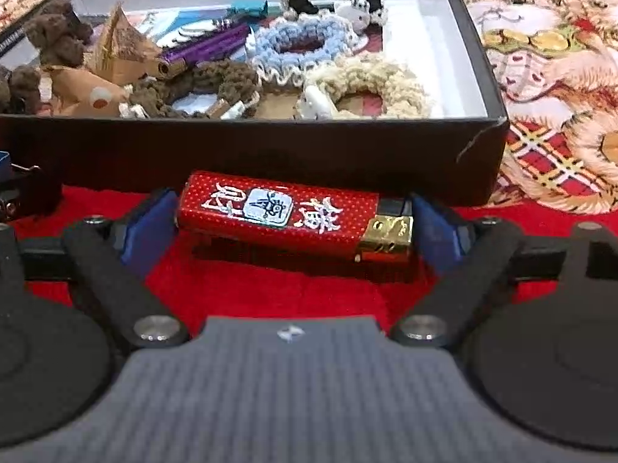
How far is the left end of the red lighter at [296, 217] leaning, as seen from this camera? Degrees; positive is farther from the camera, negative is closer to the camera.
11
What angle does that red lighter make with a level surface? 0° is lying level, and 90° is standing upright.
5 degrees.
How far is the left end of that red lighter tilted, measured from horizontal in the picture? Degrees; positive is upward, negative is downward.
10
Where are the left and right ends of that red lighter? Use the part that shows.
[180, 194] and [412, 235]
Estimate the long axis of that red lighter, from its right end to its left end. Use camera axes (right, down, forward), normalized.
x=-0.97, y=-0.17, z=0.14
